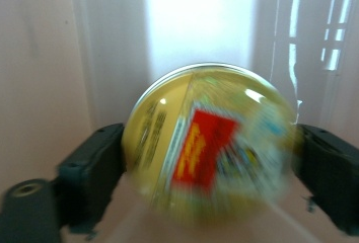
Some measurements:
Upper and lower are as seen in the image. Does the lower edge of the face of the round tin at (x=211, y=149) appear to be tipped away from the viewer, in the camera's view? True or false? true
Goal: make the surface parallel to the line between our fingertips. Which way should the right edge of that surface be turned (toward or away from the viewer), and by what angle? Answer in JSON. {"turn": "away", "degrees": 1}
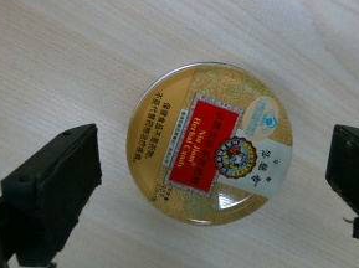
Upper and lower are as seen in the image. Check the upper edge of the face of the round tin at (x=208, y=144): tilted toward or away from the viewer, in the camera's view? toward
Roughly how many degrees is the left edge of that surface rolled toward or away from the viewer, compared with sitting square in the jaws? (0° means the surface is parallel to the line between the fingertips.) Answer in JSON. {"direction": "toward", "degrees": 3}
